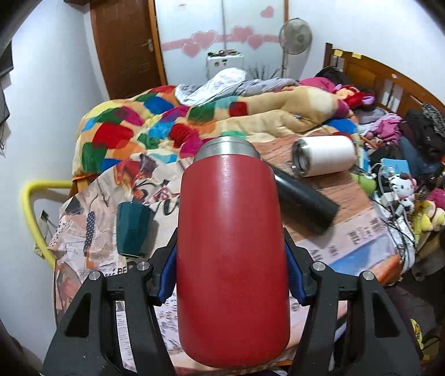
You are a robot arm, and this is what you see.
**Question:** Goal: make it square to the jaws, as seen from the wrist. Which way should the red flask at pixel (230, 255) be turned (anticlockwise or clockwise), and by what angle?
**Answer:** turn it clockwise by 2 degrees

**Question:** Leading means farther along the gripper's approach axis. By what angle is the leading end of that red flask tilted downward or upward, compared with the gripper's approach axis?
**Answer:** up by 49 degrees

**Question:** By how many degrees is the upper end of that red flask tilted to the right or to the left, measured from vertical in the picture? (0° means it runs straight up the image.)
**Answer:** left by 2 degrees

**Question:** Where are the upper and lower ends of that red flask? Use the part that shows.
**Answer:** (227, 137) and (234, 368)

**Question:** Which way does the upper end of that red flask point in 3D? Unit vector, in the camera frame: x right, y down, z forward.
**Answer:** x=-0.01, y=-0.91, z=0.42

